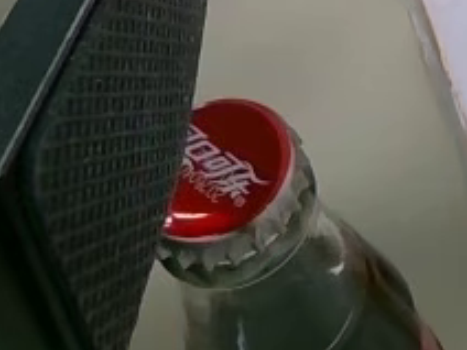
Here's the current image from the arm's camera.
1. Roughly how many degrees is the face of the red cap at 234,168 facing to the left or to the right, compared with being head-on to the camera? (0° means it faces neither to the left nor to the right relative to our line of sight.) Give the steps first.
Normal (right, down, forward): (-0.21, -0.46, -0.86)
Result: to the left by 14°
